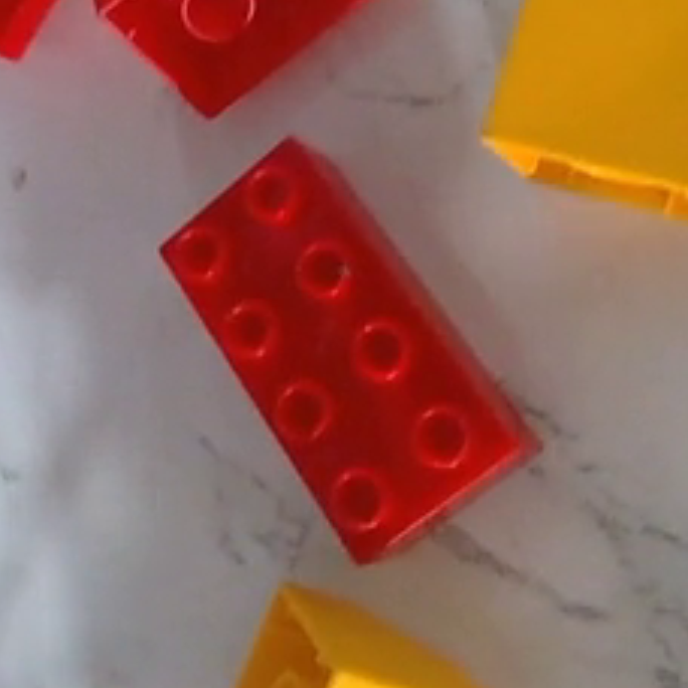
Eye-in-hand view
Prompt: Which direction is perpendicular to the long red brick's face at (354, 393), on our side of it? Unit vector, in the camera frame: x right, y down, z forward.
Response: [-0.31, -0.06, -0.95]

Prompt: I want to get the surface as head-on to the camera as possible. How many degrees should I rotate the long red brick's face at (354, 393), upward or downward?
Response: turn it down by 2 degrees

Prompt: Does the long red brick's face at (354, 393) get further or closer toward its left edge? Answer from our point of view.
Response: further

